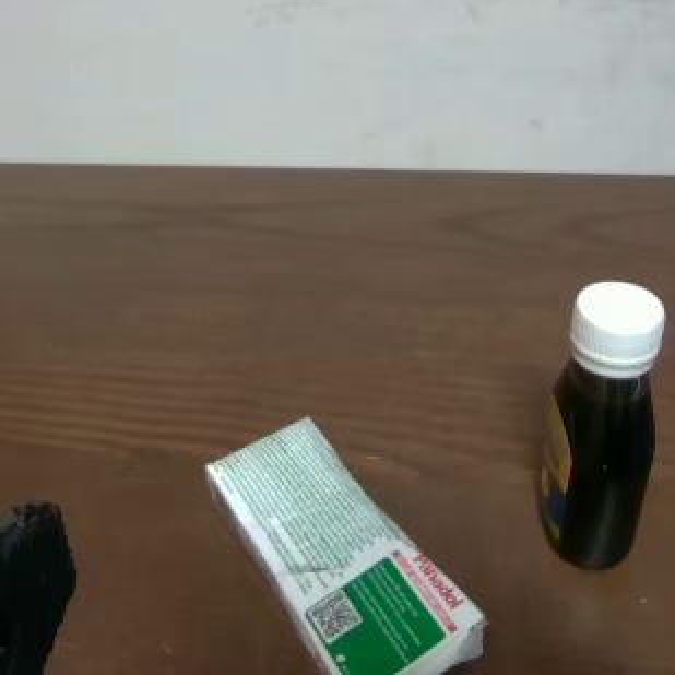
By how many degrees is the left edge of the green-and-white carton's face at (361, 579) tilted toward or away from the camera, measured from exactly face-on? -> Away by 6 degrees
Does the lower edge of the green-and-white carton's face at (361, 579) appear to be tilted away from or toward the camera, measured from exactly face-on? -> Toward
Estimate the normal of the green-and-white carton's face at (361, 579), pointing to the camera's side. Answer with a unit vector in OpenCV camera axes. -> [-0.11, -0.73, -0.68]
